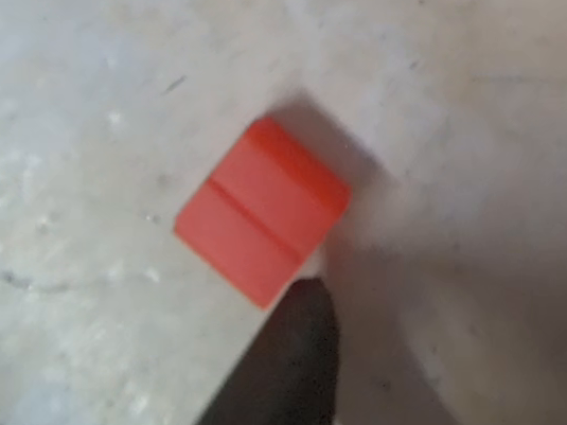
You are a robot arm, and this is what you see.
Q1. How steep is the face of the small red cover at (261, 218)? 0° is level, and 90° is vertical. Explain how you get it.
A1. Normal (right, down, forward): x=-0.23, y=0.33, z=-0.91
Up: x=-0.18, y=0.33, z=-0.93
Result: 3 degrees

